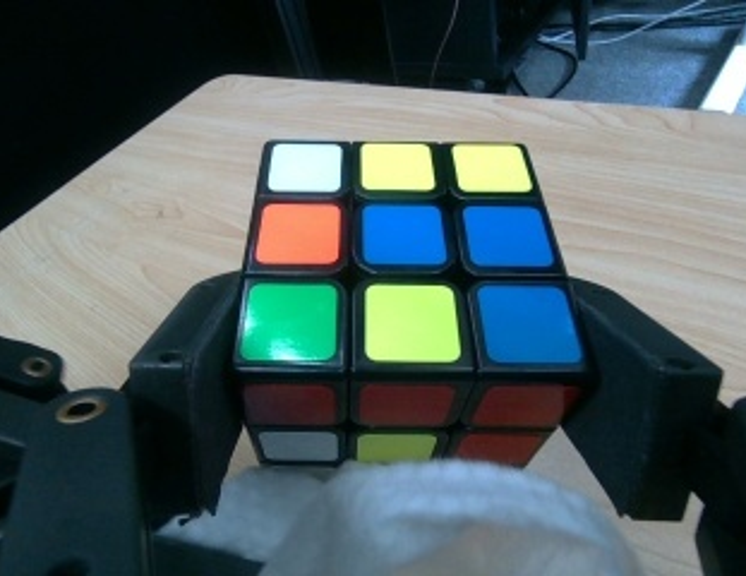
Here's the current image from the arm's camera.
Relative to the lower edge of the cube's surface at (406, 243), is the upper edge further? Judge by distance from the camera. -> yes
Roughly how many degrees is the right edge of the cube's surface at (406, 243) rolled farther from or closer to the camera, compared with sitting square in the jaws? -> closer to the camera by 1°
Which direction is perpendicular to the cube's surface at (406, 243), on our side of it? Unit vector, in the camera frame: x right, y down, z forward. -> x=0.03, y=-0.60, z=-0.80
